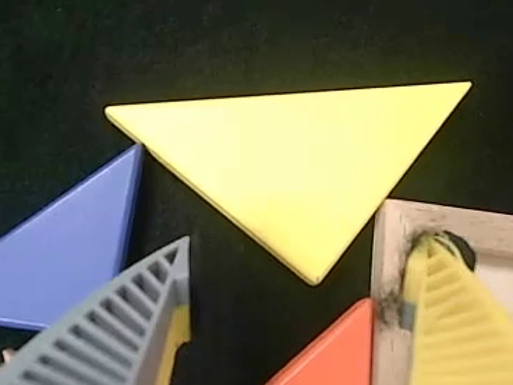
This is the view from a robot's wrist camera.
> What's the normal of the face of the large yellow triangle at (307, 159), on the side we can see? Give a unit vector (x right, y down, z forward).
(0.09, -0.21, -0.97)
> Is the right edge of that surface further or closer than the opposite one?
Further
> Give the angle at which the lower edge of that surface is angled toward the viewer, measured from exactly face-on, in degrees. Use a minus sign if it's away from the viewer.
15
